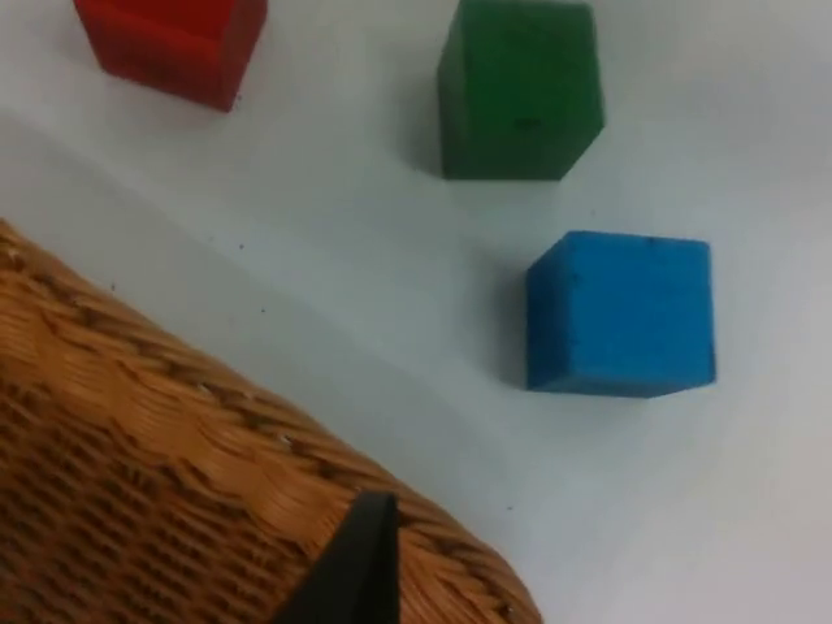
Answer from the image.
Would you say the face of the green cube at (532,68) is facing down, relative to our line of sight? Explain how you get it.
Normal (right, down, forward): (0.14, -0.23, -0.96)
Result: No.
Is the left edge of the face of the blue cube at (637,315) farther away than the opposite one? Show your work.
Normal (right, down, forward): (0.14, -0.24, -0.96)
Result: No.
